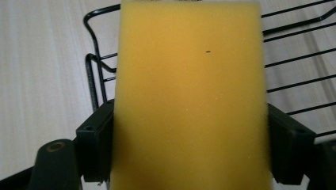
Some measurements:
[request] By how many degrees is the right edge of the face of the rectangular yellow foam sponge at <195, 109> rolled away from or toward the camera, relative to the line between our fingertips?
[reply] 0°
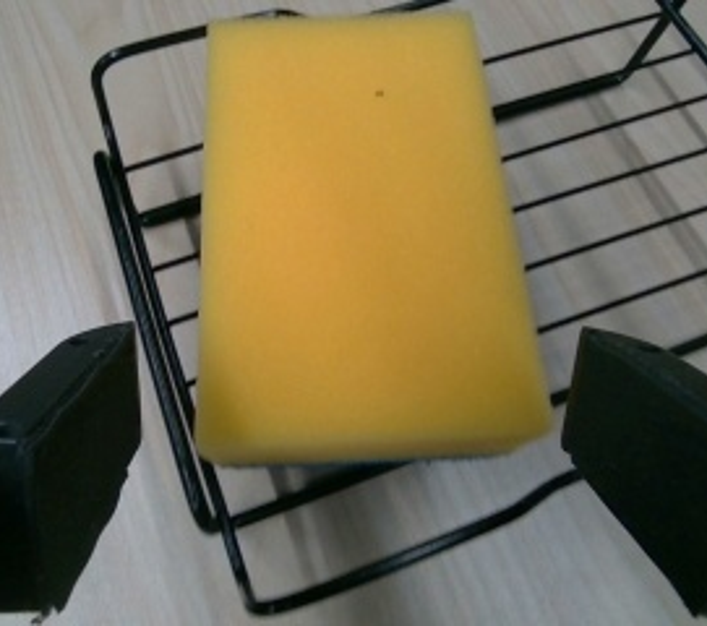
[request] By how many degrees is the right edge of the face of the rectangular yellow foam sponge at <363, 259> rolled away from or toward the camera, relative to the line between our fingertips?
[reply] toward by 1°
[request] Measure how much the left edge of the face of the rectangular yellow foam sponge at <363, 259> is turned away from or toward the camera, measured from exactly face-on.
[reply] toward by 6°
